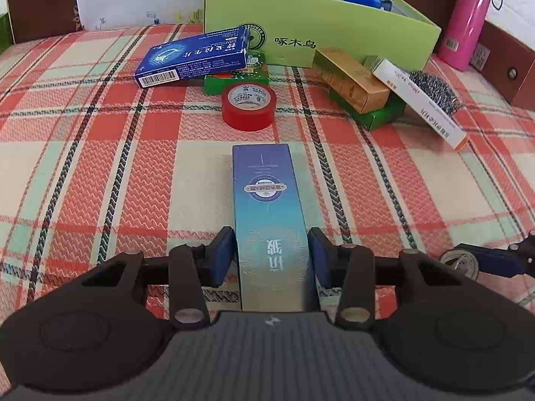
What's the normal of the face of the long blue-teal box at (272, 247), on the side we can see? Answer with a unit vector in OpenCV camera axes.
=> (0.05, -0.60, -0.80)
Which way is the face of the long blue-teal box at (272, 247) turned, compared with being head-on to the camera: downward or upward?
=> Up
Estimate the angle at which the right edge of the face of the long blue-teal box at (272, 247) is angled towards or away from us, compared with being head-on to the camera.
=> Away by 4 degrees
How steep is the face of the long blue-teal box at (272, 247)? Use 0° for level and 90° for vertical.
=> 6 degrees
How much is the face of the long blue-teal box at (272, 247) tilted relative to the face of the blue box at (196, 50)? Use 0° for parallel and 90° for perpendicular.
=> 13 degrees
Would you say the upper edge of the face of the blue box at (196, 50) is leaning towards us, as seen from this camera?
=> No
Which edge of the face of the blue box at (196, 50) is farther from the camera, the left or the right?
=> Left
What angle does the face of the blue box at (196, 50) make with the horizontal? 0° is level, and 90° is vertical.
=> 17 degrees
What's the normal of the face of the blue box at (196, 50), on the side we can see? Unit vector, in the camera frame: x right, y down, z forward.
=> (-0.16, -0.49, -0.86)
